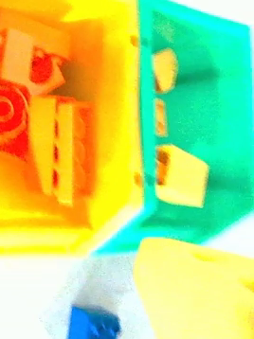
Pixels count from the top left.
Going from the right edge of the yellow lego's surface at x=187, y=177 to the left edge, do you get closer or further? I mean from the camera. closer
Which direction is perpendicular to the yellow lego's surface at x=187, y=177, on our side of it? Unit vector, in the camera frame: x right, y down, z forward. [0.75, -0.02, -0.66]
